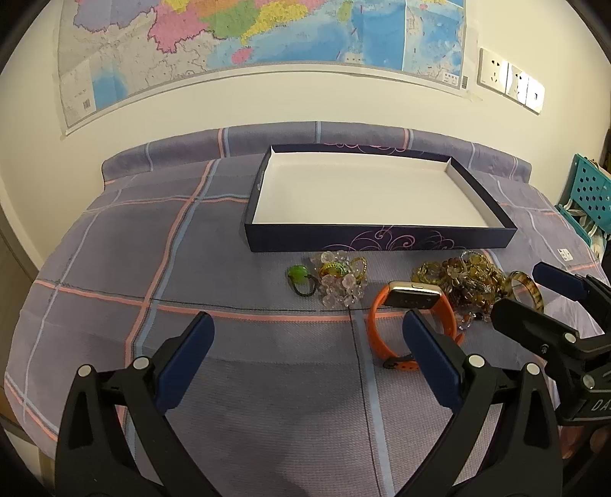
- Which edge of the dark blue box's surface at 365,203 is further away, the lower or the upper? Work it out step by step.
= Normal (right, down, forward): (-0.01, -0.69, -0.73)
Result: Upper.
